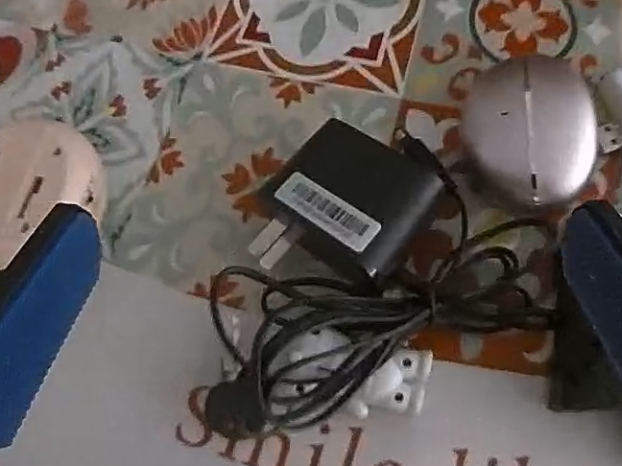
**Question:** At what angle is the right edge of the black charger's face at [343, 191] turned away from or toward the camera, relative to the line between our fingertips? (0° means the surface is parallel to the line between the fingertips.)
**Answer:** 9 deg toward the camera

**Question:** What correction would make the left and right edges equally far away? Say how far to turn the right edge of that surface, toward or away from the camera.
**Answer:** turn it 9 deg away from the camera

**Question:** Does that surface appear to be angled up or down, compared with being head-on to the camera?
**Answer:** up

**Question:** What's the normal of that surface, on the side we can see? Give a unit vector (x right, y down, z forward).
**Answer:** x=-0.17, y=-0.45, z=-0.87

